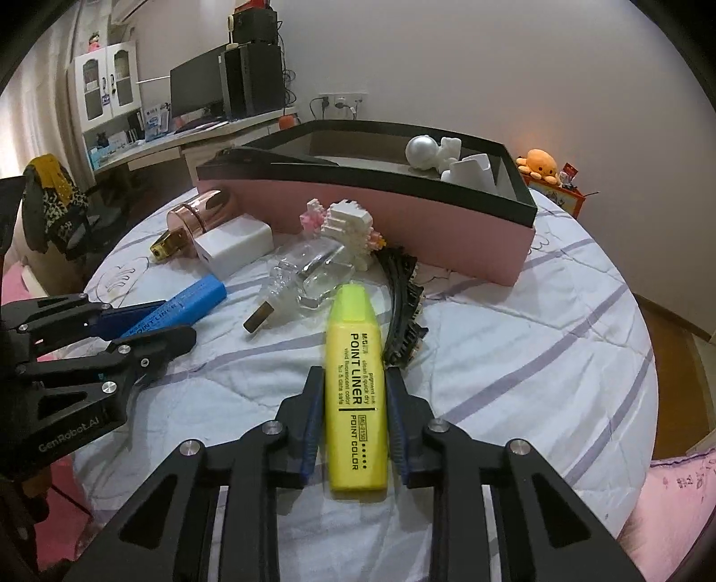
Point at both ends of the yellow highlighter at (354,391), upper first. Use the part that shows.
(350,282) and (358,498)
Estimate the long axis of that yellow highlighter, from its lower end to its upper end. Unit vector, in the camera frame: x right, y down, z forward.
x=-0.04, y=-0.73, z=0.69
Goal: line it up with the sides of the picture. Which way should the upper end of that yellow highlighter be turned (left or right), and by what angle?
turn it right by 2 deg
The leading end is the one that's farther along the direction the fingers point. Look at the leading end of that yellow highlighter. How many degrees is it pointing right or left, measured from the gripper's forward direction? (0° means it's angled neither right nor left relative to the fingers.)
left by 2 deg
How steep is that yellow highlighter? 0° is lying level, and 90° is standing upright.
5 deg
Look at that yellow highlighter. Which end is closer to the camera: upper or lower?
the lower end
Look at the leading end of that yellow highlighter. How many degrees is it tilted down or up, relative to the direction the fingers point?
up by 35 deg
